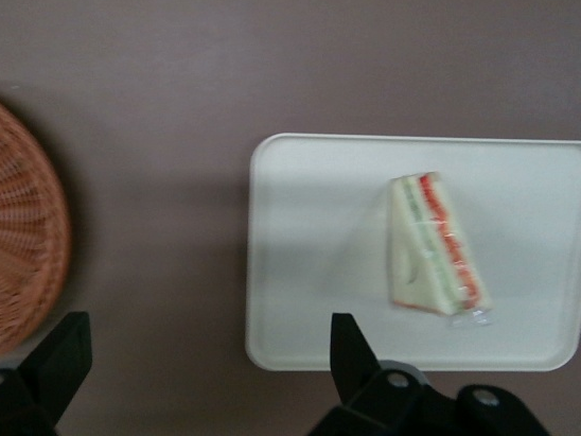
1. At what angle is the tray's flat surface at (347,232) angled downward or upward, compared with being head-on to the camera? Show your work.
Normal (right, down, forward): (0.12, 0.24, -0.96)
Result: 16° down
